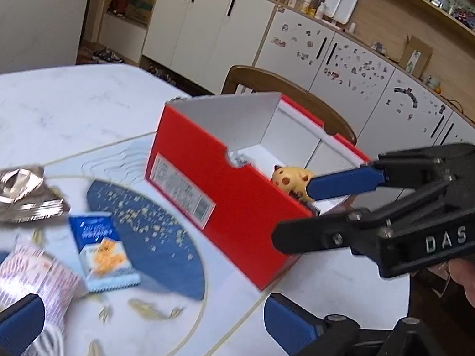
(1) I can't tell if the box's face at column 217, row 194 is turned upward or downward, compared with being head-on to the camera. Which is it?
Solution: Down.
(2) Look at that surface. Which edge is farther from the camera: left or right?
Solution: Left.
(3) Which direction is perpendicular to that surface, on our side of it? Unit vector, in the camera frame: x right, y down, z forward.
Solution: x=-0.57, y=0.23, z=-0.79
